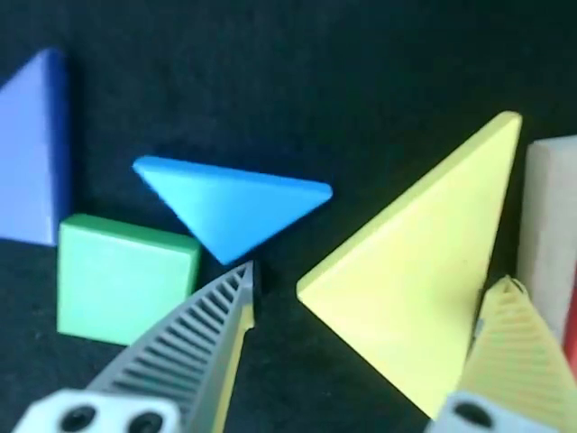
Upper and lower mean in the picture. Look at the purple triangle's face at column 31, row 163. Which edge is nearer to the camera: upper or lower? upper
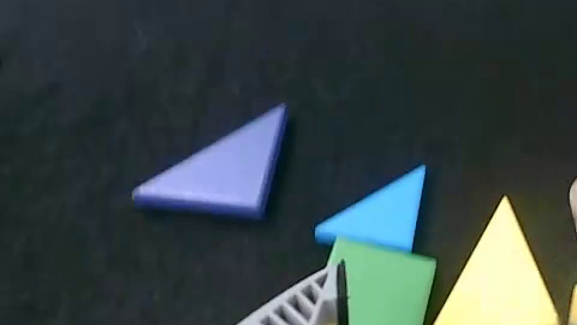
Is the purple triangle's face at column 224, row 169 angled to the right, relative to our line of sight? no
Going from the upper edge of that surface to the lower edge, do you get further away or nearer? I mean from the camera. nearer
